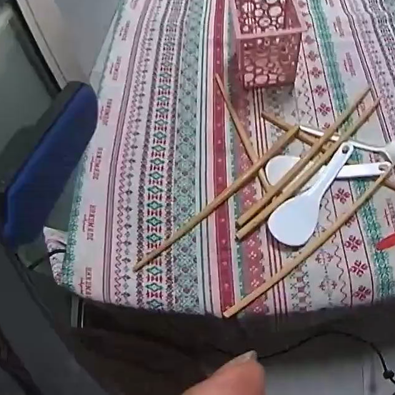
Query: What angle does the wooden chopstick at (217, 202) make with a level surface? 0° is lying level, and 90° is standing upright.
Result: 1°
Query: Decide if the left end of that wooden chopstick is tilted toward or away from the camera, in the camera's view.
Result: toward
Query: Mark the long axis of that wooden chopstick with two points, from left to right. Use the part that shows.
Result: (132, 270) and (298, 126)
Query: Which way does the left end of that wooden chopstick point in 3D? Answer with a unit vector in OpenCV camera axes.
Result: [-0.73, 0.65, -0.22]
